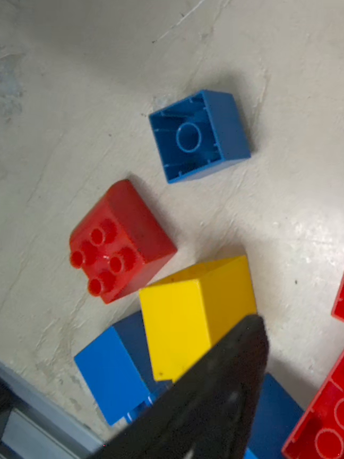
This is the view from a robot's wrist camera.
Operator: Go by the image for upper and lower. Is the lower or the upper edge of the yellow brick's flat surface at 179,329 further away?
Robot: the lower edge
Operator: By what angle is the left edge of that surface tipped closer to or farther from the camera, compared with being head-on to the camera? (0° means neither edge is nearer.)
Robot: 44° farther from the camera
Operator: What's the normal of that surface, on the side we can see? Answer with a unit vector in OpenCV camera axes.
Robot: x=-0.69, y=0.19, z=-0.70
